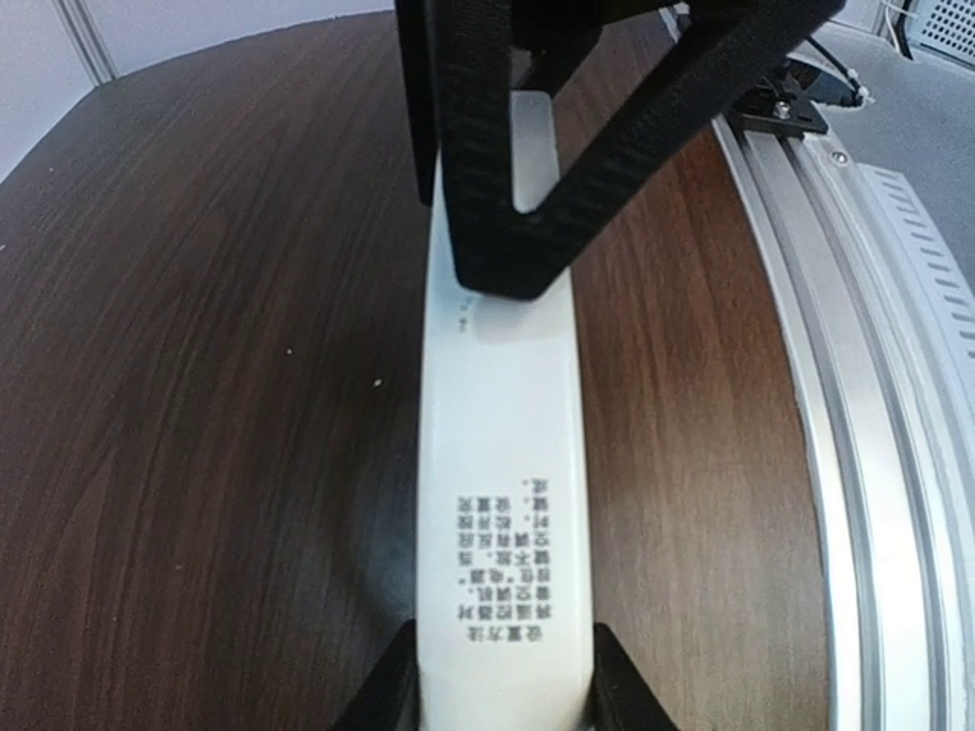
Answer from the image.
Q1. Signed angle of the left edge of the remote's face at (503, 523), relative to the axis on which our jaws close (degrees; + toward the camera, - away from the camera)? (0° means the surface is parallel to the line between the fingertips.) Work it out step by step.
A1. Normal (right, down, forward): [-0.04, -0.39, -0.92]
Line between the fingertips: [1.00, 0.00, -0.04]
Result: -1

